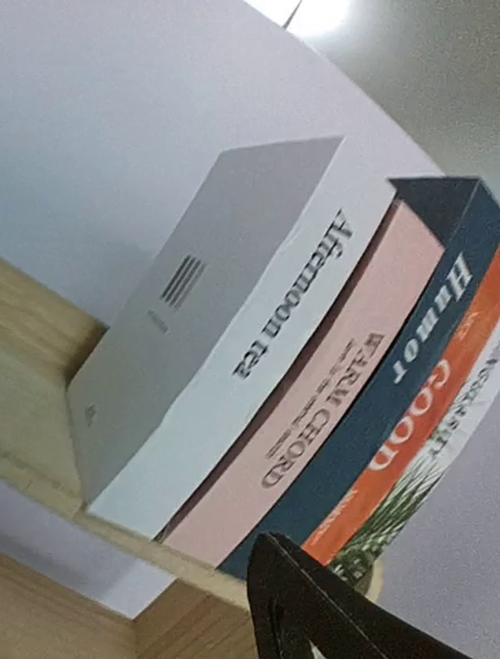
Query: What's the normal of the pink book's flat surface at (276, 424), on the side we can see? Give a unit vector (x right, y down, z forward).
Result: [0.40, 0.28, -0.87]
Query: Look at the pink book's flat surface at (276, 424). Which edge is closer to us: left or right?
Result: left
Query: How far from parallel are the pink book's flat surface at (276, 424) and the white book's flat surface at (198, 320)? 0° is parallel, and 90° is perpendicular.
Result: 87°
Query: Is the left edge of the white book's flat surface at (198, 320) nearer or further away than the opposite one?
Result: further away
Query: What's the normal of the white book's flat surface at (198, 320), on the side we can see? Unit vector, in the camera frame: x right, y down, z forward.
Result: [-0.70, -0.49, -0.52]
